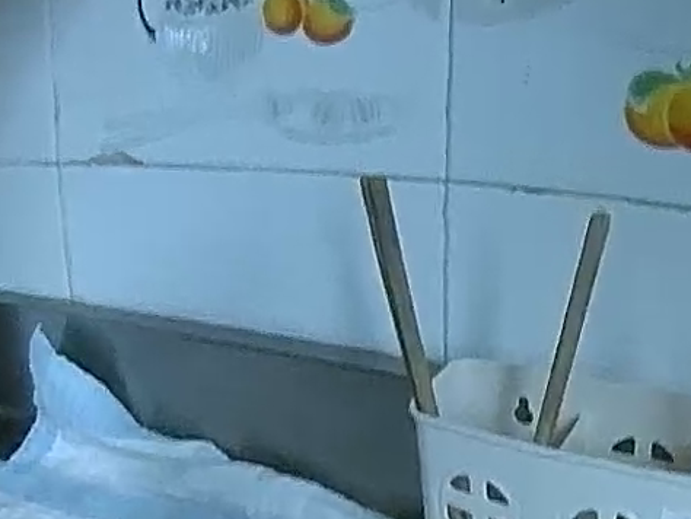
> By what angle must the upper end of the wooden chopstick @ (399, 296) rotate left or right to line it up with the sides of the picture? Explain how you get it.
Ends: upper (370, 174); lower (430, 418)
Result: Turn it 14° right.
